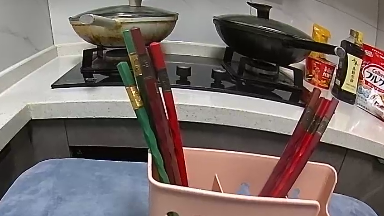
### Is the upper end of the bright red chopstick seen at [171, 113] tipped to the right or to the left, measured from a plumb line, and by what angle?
15° to the left

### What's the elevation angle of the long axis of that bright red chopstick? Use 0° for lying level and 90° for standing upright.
75°

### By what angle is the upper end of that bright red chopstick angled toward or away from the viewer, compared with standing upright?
4° away from the viewer

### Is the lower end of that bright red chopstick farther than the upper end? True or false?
true

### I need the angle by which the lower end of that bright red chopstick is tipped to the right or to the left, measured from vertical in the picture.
12° to the right

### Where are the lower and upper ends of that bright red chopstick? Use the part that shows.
[185, 186] and [153, 42]

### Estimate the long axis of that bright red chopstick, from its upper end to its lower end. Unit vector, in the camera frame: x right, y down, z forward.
(0.15, 0.94, 0.30)

